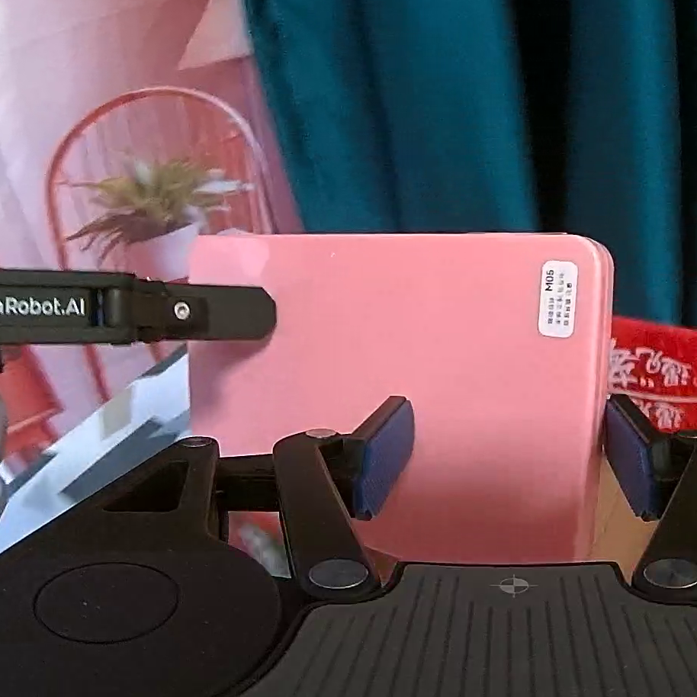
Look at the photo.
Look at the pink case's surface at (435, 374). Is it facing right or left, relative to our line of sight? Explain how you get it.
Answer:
Normal (right, down, forward): [-0.60, -0.01, -0.80]
Result: Left.
